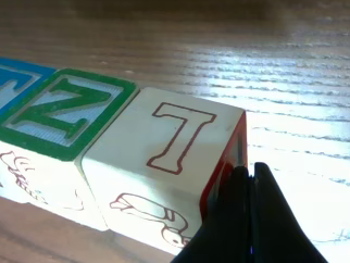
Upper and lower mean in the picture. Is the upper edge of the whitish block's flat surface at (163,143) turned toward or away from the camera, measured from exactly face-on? away from the camera
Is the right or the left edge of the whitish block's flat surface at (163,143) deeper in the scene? the left edge
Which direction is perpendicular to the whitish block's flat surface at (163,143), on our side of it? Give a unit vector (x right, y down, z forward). (-0.11, -0.64, -0.76)
